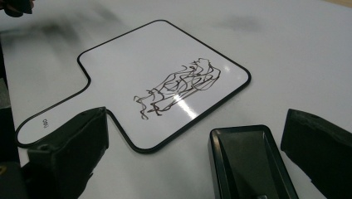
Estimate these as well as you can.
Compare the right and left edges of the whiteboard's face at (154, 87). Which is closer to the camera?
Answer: The right edge.
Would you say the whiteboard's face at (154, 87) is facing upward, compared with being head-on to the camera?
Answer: Yep.
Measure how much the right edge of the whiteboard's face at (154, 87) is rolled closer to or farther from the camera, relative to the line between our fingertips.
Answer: Closer to the camera by 6 degrees.
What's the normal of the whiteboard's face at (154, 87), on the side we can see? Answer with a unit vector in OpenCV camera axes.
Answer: [-0.10, -0.63, -0.77]
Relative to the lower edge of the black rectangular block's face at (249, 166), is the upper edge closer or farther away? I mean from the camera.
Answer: Farther away.
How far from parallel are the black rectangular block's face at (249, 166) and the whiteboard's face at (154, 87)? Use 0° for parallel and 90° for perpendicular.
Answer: 1 degree.
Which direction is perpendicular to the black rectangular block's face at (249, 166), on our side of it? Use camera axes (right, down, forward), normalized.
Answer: [-0.11, -0.62, -0.78]
